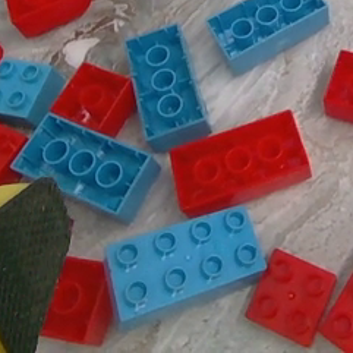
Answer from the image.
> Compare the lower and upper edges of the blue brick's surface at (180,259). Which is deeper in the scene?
Upper.
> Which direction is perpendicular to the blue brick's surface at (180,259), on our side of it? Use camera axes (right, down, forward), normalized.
x=0.11, y=-0.42, z=-0.90
